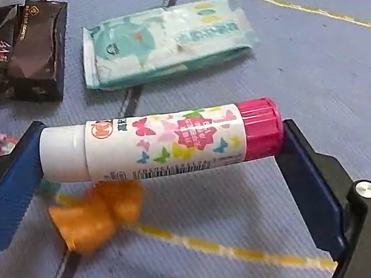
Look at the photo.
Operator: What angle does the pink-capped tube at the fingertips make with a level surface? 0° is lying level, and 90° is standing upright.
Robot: 2 degrees
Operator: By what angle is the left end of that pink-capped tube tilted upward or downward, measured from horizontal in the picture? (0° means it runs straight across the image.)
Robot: 7 degrees downward
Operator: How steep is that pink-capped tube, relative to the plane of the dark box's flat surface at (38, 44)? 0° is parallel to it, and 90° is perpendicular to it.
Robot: 3 degrees
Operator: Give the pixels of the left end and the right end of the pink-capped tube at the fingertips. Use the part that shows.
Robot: (40, 155) and (282, 124)
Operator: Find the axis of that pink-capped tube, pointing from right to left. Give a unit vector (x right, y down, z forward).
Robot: [-0.98, 0.14, -0.11]
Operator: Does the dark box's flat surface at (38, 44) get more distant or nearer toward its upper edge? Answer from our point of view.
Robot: more distant
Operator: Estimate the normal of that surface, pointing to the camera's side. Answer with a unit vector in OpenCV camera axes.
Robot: [0.11, -0.34, -0.93]
